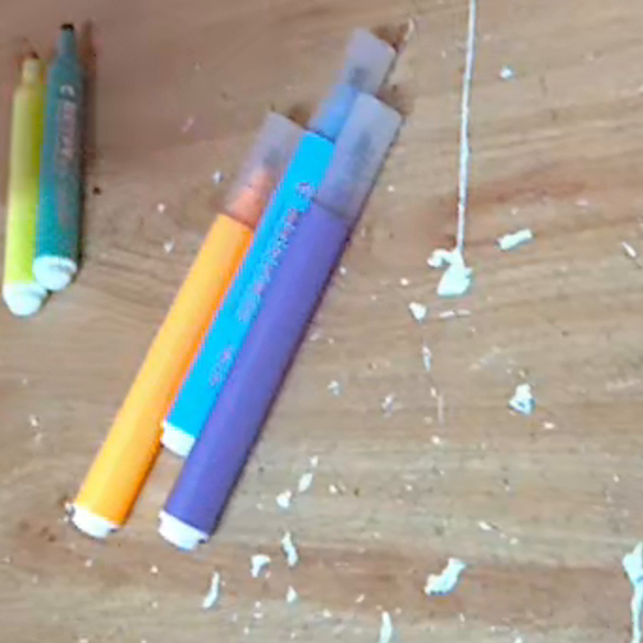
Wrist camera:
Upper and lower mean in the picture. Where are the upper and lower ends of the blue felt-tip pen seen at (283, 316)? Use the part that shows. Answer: (382, 101) and (177, 547)
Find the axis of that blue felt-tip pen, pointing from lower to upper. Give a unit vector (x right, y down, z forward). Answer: (0.43, -0.90, 0.08)
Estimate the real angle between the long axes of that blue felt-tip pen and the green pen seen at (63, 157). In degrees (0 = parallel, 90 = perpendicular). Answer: 41 degrees
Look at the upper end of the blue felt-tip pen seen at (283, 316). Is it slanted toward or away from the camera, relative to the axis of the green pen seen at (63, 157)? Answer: Toward the camera
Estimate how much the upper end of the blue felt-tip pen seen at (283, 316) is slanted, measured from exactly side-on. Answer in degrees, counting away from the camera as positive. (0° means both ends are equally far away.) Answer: 4
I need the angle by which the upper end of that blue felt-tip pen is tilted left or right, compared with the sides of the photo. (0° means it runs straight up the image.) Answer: Right by 25 degrees
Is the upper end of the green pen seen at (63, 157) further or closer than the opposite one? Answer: Further
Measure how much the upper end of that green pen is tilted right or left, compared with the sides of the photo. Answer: Right by 3 degrees
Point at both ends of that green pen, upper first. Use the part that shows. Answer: (70, 25) and (57, 290)
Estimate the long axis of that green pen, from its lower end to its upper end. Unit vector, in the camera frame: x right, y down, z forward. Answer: (-0.10, -0.84, 0.54)
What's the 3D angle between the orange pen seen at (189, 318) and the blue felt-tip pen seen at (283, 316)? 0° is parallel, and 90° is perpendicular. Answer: 1 degree
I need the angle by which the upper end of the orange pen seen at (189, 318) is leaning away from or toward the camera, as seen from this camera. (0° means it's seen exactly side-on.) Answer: Away from the camera by 2 degrees
